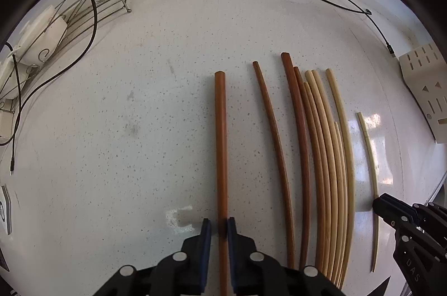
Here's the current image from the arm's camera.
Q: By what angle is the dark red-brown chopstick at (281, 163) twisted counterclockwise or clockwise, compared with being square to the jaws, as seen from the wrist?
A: CCW by 12 degrees
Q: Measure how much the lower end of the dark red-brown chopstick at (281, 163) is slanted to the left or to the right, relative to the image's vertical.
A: right by 10 degrees
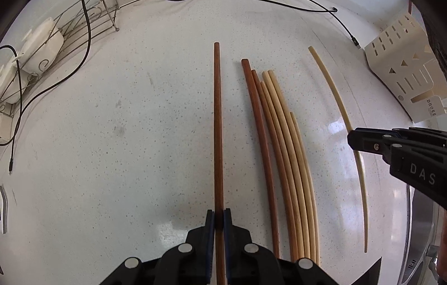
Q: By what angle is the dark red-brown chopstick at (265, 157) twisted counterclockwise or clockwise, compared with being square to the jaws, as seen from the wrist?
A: CCW by 9 degrees
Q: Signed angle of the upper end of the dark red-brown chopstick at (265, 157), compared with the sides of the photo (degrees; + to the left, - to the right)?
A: 9
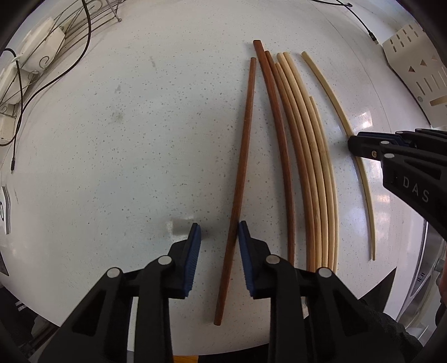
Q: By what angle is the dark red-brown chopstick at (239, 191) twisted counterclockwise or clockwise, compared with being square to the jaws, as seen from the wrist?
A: CW by 7 degrees
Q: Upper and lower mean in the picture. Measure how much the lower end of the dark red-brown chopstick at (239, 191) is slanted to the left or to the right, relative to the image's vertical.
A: left by 8 degrees
